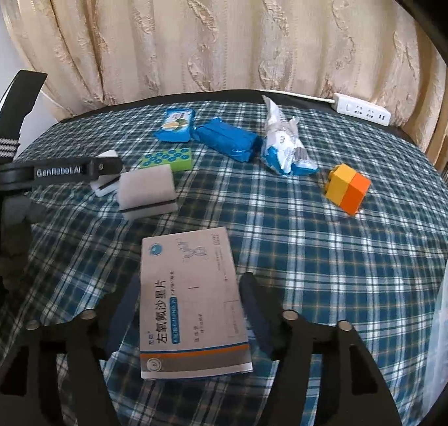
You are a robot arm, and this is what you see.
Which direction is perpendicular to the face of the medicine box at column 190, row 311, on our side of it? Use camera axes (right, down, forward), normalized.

x=-0.02, y=-0.71, z=-0.71

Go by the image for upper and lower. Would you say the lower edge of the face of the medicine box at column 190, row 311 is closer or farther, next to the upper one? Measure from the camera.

Closer.

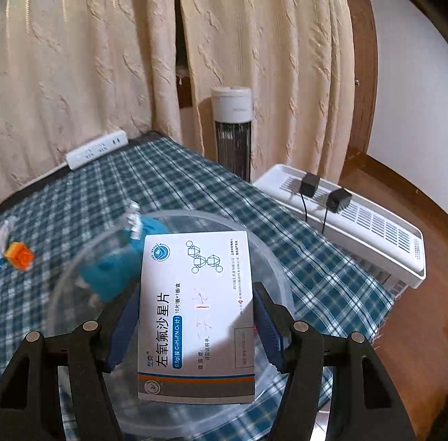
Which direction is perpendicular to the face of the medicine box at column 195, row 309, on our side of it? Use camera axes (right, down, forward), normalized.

x=0.01, y=-0.59, z=-0.81

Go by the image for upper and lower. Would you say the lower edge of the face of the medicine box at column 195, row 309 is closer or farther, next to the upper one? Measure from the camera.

Closer.

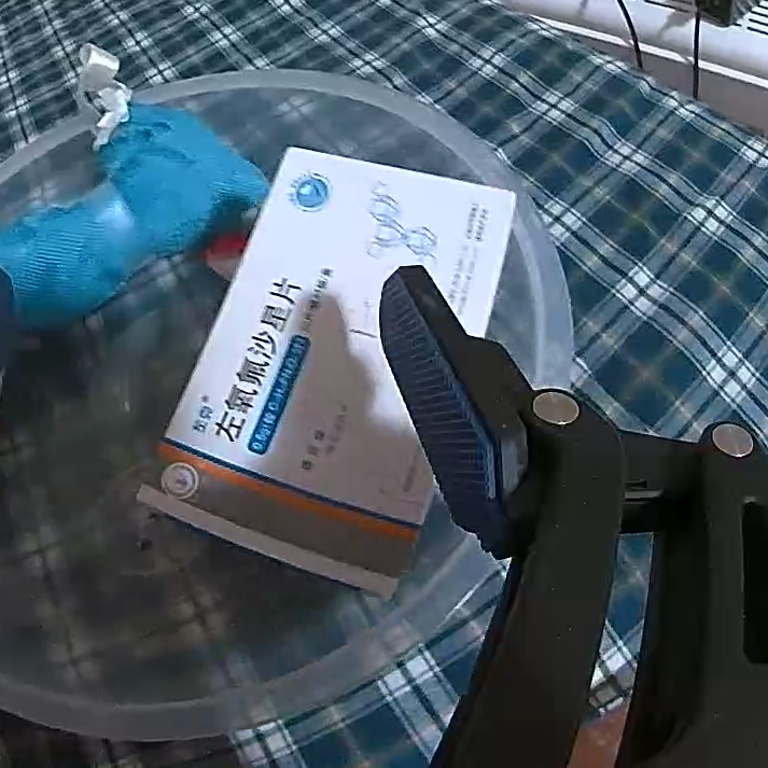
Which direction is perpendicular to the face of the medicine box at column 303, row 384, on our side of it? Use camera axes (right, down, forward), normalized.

x=-0.11, y=-0.21, z=-0.97

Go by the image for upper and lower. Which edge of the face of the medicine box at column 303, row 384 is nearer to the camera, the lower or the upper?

Lower.

